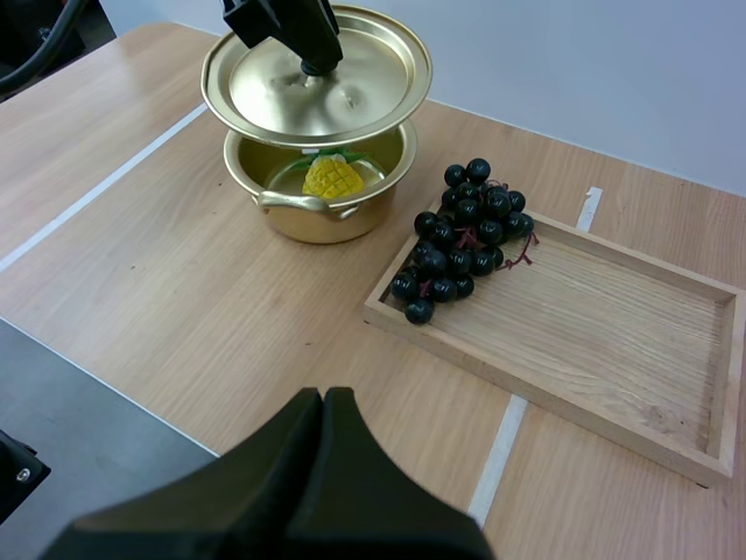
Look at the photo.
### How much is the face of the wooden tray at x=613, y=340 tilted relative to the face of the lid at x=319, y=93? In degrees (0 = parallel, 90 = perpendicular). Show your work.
Normal (right, down, forward): x=-0.01, y=-0.58, z=-0.81
Other normal: x=0.00, y=-0.51, z=-0.86
Result: 5 deg

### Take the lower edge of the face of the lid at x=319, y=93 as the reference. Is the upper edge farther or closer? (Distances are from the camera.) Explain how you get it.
Normal (right, down, forward): x=0.00, y=-0.51, z=-0.86
Result: farther

